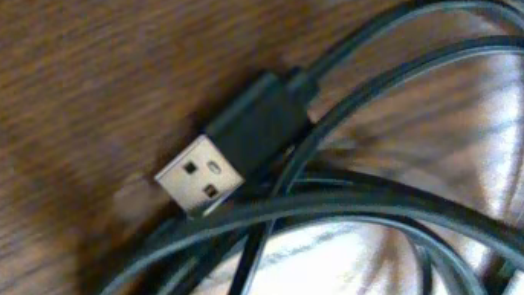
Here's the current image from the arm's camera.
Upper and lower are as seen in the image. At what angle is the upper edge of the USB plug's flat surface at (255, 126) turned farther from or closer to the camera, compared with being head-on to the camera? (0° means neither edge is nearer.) 13° closer
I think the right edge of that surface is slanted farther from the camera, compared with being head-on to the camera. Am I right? yes
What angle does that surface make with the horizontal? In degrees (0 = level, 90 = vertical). 7°
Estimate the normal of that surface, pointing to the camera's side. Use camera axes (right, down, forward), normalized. (0.43, 0.24, -0.87)
